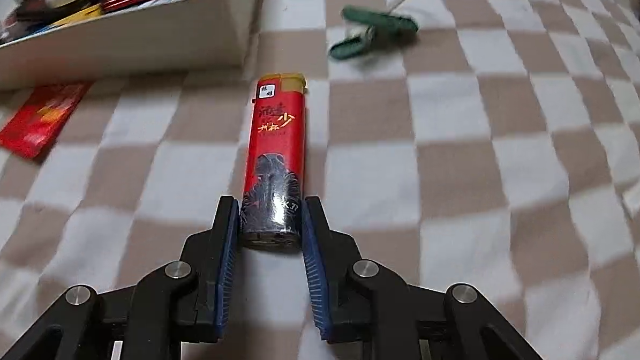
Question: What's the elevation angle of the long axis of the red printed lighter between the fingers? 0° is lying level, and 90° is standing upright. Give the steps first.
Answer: Ends: upper (283, 72); lower (269, 247)
Axis, lower to upper (right, down, forward): (0.00, -0.90, 0.44)
Up: (-0.01, -0.40, -0.92)
Result: 2 deg

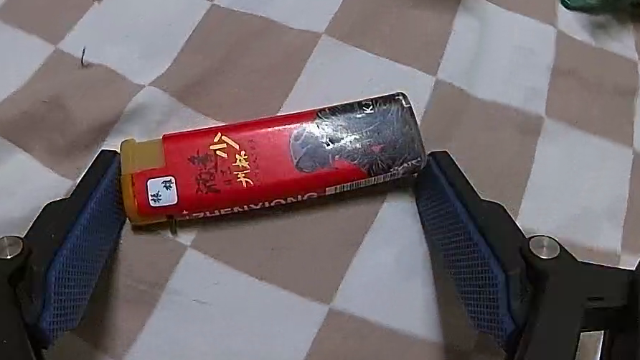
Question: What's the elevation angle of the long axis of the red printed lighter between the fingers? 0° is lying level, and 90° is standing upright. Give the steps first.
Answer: Ends: right (418, 123); left (120, 194)
Axis, left to right (right, down, forward): (0.96, -0.25, 0.14)
Up: (0.08, -0.28, -0.96)
Result: 1 deg

